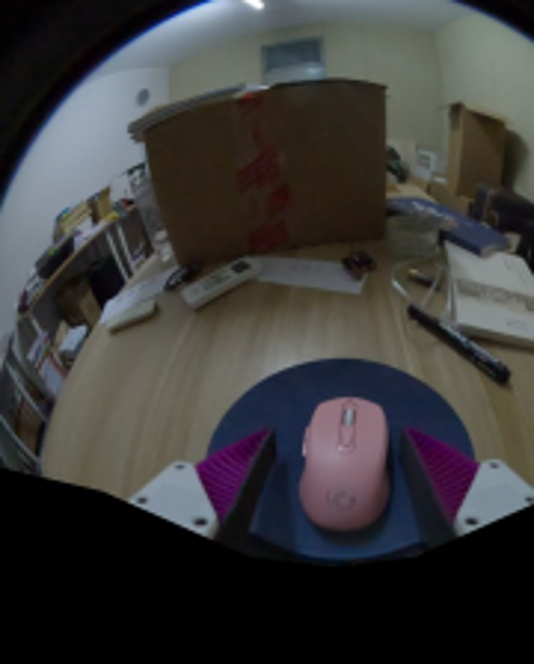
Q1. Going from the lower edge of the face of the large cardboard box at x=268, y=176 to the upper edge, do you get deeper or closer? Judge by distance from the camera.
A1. Closer

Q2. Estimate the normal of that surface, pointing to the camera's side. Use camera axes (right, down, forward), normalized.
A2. [-0.03, 0.69, -0.73]

